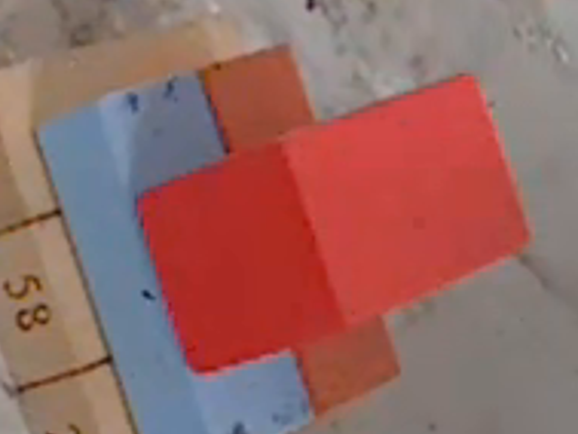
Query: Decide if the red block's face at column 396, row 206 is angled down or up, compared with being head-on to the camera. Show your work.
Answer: Normal (right, down, forward): (0.80, -0.23, -0.55)
Result: up
